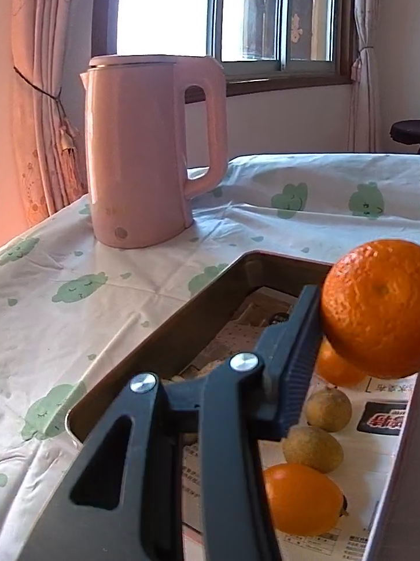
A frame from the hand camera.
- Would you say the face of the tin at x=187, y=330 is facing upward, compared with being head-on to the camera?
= nope
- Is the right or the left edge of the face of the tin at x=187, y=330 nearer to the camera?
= the left edge
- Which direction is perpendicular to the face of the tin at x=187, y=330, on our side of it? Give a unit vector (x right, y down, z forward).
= [0.77, 0.29, -0.56]
